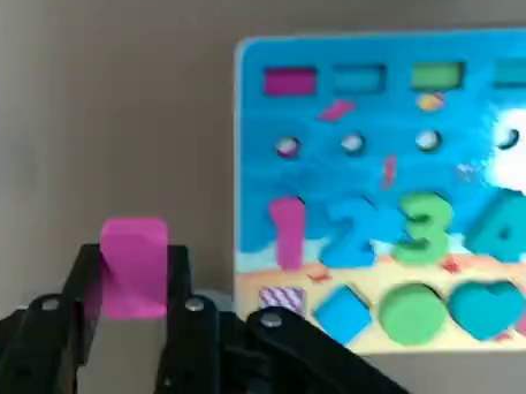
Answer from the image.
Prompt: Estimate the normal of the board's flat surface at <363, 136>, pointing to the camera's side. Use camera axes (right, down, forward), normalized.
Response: (0.20, 0.36, -0.91)

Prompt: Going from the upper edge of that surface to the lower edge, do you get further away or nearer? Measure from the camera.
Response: further away

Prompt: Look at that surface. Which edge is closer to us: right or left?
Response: left

